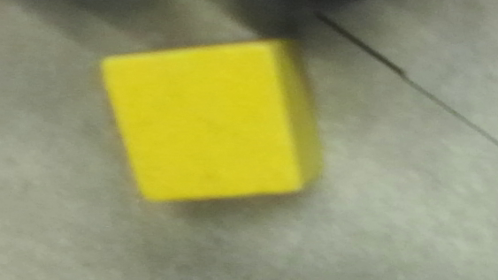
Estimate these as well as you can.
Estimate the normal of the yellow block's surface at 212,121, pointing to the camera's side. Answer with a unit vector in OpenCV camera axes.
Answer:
[-0.22, 0.35, -0.91]
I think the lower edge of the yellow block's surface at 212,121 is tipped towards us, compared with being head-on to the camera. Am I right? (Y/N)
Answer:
N
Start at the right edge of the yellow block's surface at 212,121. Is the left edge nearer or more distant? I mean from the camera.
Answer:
More distant.
